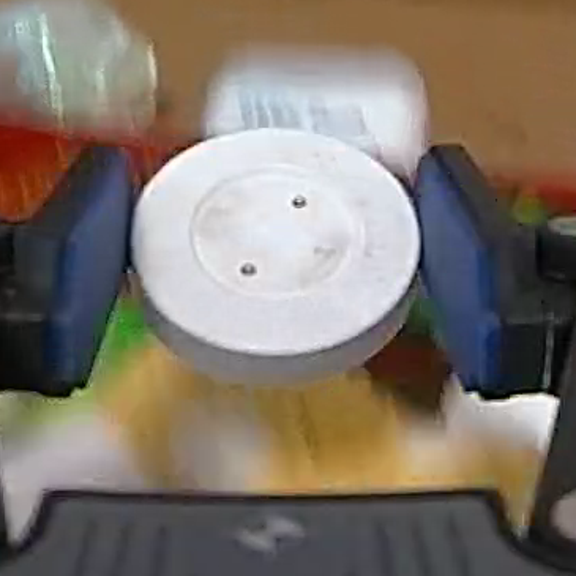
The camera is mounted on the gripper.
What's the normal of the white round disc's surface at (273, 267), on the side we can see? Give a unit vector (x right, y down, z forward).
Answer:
[-0.03, -0.35, -0.93]
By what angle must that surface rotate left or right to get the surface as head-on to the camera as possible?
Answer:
turn it 2 deg right
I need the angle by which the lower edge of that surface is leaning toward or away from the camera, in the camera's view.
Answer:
22 deg toward
